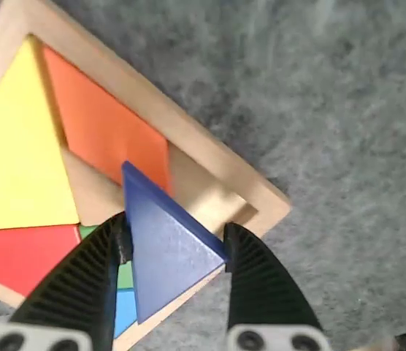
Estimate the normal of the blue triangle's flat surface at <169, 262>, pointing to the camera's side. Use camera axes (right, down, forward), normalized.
[-0.14, 0.40, -0.91]
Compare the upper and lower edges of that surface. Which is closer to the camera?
The upper edge
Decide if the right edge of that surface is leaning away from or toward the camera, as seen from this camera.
Toward
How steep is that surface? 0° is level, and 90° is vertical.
11°
